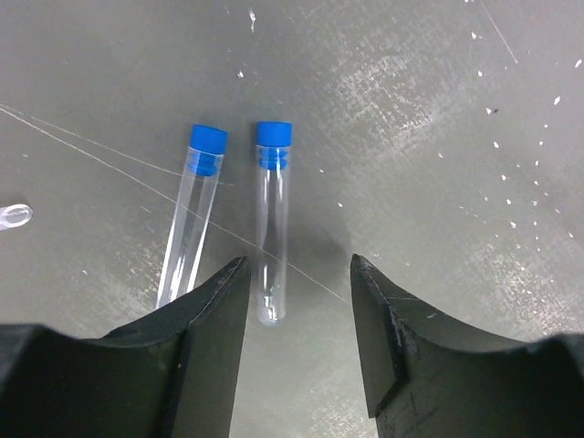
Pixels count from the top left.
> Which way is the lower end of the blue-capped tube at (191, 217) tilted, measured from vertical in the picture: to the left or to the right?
Left
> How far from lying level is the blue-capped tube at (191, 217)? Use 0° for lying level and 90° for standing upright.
1 degree
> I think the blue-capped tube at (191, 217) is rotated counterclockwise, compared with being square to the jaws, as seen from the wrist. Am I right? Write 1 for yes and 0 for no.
0
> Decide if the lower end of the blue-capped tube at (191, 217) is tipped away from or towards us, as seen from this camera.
Away
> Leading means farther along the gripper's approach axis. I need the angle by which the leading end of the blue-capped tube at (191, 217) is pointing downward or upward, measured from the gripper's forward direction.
Up by 55 degrees
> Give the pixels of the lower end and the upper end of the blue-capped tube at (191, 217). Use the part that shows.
(170, 309) and (211, 127)
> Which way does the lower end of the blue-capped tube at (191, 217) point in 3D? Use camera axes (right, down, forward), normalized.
x=-0.28, y=0.93, z=0.25
